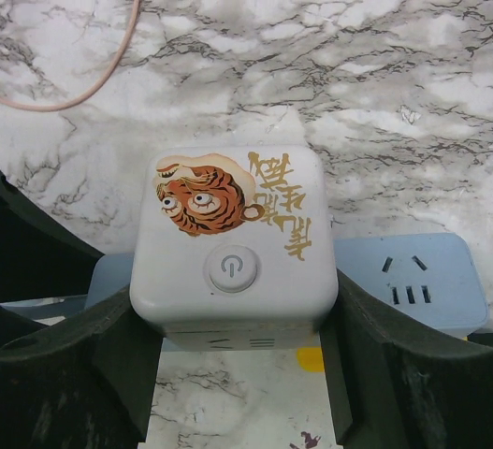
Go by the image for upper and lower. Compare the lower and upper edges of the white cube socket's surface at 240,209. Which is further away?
The upper edge.
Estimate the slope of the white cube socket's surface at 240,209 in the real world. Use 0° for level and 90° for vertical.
31 degrees.
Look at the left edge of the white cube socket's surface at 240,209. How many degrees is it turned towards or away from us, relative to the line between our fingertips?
1 degree towards us.
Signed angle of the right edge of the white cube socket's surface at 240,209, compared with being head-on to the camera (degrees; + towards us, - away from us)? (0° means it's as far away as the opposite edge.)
3
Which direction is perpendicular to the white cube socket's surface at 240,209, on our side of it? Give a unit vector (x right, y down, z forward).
x=-0.03, y=-0.47, z=-0.88
